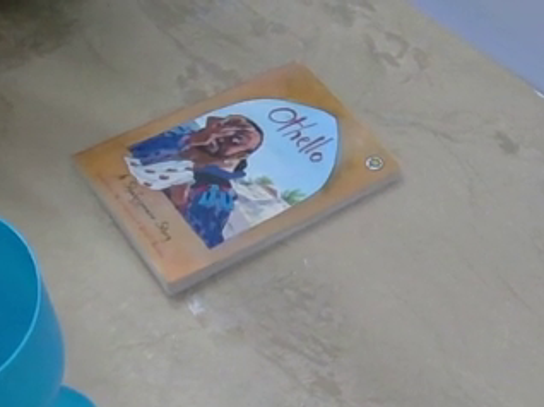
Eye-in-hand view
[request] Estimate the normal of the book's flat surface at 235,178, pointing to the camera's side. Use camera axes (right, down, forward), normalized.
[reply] (0.07, -0.66, -0.75)
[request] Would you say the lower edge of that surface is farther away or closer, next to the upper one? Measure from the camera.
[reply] closer
